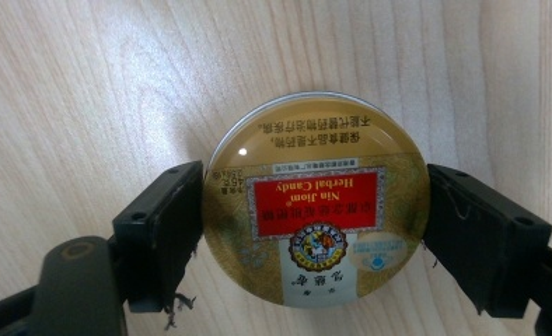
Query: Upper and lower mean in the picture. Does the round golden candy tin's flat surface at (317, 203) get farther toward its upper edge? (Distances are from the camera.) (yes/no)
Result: no
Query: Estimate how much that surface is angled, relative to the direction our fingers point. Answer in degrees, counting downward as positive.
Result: 0
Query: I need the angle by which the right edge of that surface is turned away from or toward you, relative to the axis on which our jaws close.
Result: away by 4 degrees
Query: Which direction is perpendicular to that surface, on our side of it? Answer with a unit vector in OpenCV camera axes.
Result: (0.07, 0.29, -0.96)
